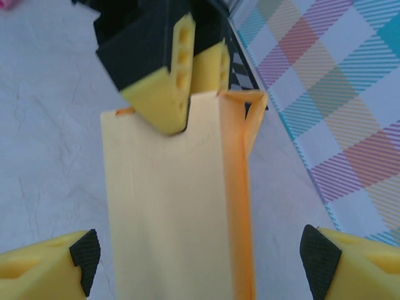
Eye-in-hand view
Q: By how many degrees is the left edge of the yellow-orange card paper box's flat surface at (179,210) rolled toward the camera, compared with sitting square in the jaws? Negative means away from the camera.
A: -30
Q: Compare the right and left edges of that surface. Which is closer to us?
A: Right
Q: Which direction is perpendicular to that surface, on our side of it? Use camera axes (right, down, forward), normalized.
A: [-0.50, 0.06, -0.86]
